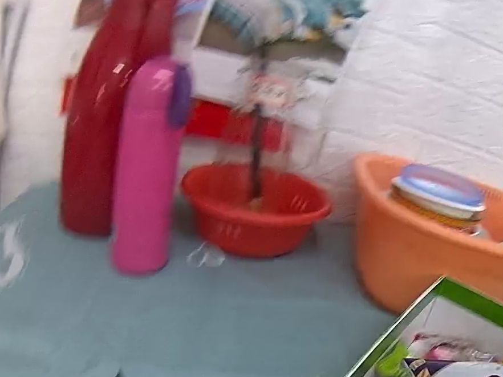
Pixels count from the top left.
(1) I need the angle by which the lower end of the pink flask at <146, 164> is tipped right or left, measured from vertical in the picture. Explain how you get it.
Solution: Ends: lower <141, 274>; upper <166, 55>
Result: 6° left.
